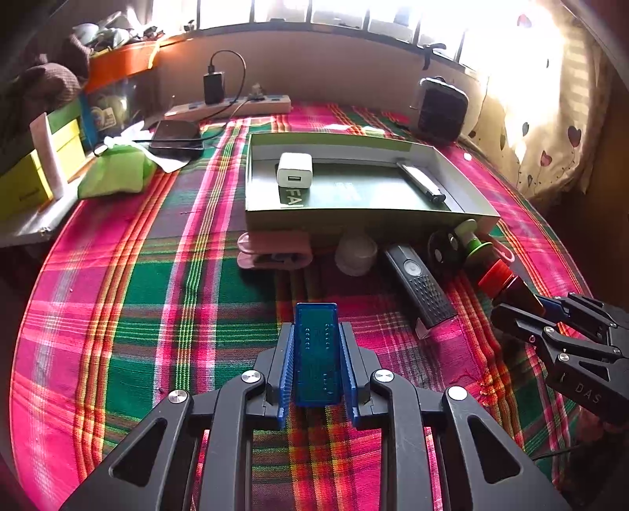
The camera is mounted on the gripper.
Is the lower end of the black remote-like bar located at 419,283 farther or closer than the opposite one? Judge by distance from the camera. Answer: Closer.
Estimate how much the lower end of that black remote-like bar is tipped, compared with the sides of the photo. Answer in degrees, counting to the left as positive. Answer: -32
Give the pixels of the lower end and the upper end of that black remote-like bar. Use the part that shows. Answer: 443,324 and 393,243
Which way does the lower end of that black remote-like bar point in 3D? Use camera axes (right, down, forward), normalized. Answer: (0.31, 0.73, -0.61)
